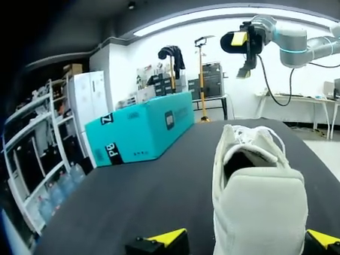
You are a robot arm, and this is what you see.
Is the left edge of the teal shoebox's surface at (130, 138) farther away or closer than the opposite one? farther away
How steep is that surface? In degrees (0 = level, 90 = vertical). 89°
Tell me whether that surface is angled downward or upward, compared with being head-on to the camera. downward
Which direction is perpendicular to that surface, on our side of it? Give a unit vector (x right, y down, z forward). (-0.36, 0.28, -0.89)
